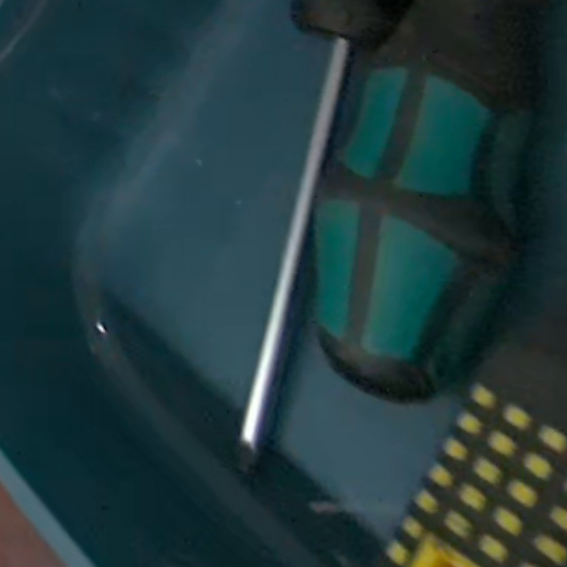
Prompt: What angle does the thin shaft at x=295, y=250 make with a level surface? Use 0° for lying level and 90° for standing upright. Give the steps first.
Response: Ends: lower x=245, y=470; upper x=342, y=38
Axis, upper to lower (right, down, forward): [-0.30, 0.95, 0.01]
Up: [-0.46, -0.14, -0.88]
Result: 0°

